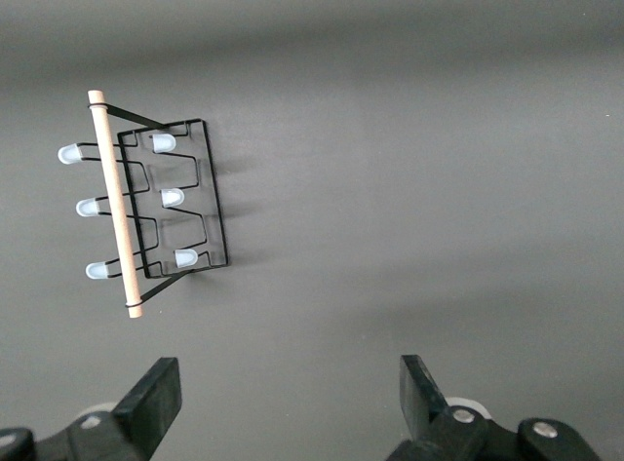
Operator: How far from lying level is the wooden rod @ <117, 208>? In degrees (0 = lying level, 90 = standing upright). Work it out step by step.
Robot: Ends: upper <96, 91>; lower <138, 317>
Axis, lower to upper (right, down, forward): [-0.15, -0.99, -0.05]
Up: [-0.01, 0.09, -1.00]
Result: 2 degrees
